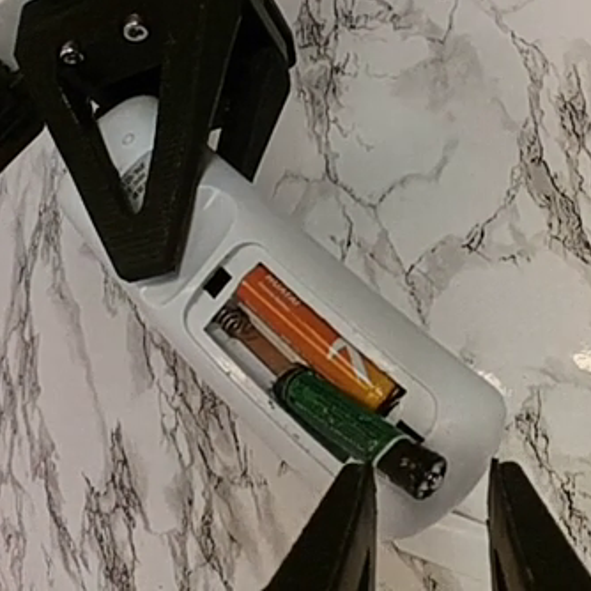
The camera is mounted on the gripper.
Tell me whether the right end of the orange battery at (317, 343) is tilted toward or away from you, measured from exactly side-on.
Toward me.
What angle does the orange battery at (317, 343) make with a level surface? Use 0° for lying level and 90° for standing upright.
12 deg.
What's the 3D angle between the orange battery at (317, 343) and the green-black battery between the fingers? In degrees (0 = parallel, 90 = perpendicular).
8 deg.
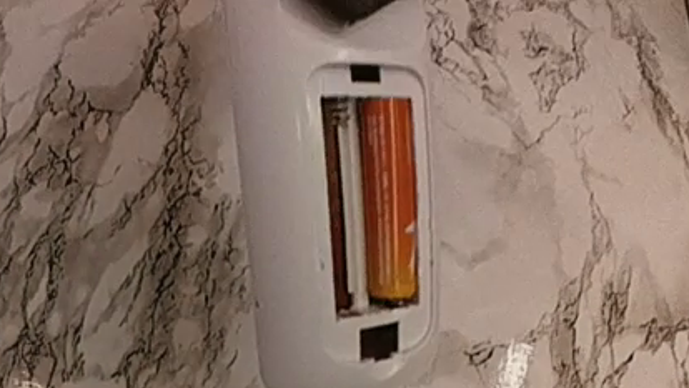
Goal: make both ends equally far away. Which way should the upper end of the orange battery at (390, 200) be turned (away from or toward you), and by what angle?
Turn it away from me by 4 deg.
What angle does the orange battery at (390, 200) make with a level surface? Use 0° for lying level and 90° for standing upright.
34 deg.
